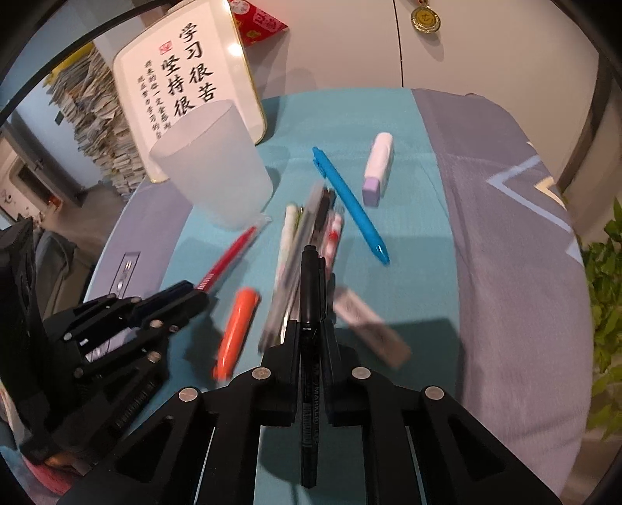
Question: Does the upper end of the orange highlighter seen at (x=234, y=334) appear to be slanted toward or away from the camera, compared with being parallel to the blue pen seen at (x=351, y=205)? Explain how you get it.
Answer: Ends: upper (x=250, y=287); lower (x=220, y=381)
Axis, lower to upper (right, down, forward): (0.26, -0.88, 0.41)
Other ends: upper (x=312, y=148); lower (x=388, y=264)
Other axis, lower to upper: (-0.34, -0.78, 0.53)
Result: toward

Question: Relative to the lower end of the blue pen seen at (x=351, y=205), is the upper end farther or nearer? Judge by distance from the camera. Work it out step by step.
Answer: Ends: upper (x=312, y=148); lower (x=388, y=264)
Axis, lower to upper (right, down, forward): (-0.34, -0.78, 0.53)
Result: farther

